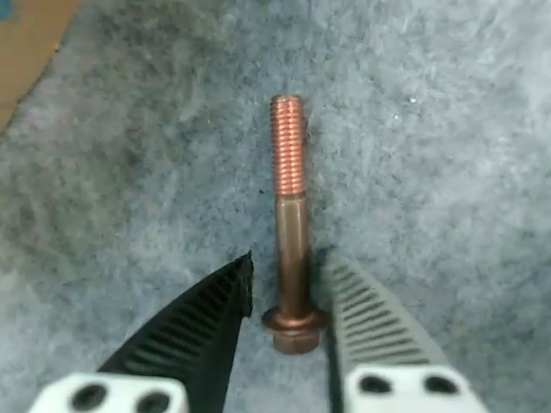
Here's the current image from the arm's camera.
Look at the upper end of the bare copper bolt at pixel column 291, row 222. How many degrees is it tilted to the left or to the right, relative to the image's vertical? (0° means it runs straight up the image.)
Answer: Left by 1 degree
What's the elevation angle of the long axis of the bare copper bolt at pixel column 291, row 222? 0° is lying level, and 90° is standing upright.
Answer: 9 degrees
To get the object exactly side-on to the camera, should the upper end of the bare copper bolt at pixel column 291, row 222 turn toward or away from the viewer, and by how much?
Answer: Turn it away from the viewer by 8 degrees
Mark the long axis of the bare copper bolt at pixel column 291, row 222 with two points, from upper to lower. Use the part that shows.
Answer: column 288, row 95 and column 294, row 353
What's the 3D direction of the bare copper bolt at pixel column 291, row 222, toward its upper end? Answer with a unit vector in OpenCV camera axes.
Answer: (-0.03, -1.00, -0.08)
